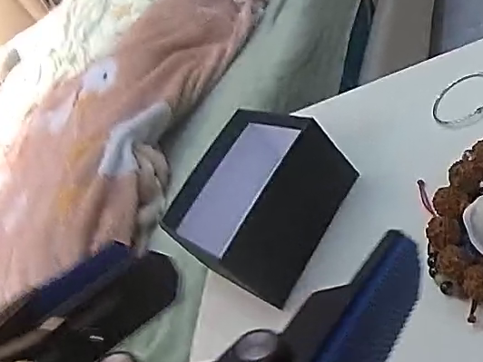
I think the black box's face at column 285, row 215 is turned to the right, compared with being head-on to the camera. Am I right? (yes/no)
Yes
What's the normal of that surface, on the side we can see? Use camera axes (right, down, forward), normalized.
[0.45, 0.20, -0.87]
